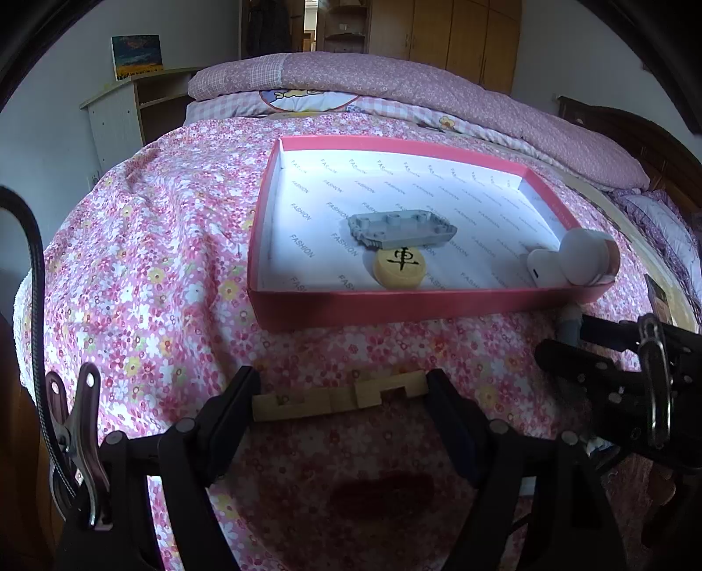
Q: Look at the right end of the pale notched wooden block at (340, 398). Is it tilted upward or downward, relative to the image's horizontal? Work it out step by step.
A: Ends: right (427, 375); left (252, 413)
Result: up
